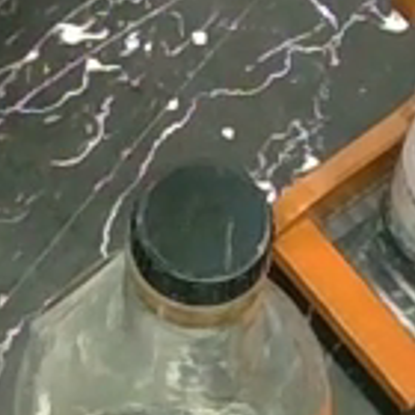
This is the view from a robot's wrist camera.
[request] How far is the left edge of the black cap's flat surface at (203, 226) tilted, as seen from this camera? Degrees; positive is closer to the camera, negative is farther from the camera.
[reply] 4
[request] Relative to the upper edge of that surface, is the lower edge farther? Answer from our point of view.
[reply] no
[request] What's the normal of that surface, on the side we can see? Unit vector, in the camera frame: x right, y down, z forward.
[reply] (0.07, -0.41, -0.91)
